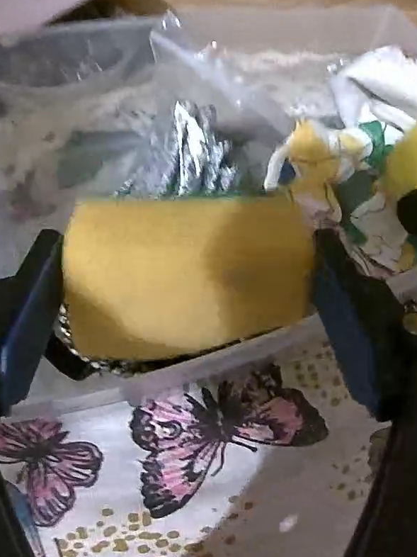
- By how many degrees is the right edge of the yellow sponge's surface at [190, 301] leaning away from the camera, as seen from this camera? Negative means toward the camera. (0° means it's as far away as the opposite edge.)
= 6
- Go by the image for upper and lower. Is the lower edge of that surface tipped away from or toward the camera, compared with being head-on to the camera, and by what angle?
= Away by 21 degrees.
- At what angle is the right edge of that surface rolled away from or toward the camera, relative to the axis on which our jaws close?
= Away by 4 degrees.
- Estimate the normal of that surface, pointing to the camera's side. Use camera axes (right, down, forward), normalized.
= (0.13, 0.31, -0.94)
